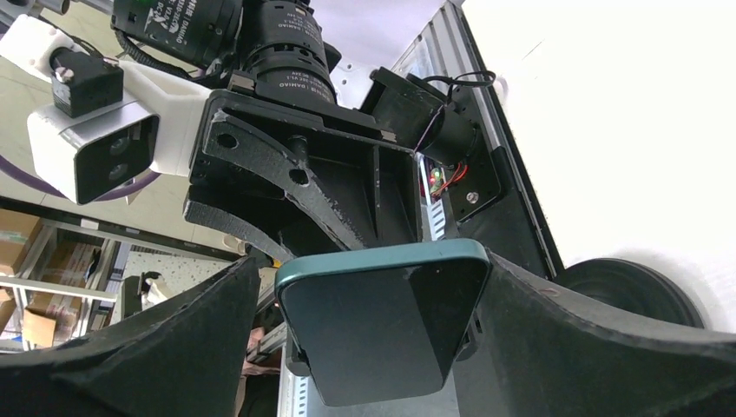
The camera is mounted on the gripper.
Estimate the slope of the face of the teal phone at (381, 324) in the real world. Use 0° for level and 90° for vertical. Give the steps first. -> Normal (right, down, forward): x=0.09, y=0.68, z=-0.73
Up: x=-0.82, y=-0.32, z=-0.48
Result: 87°
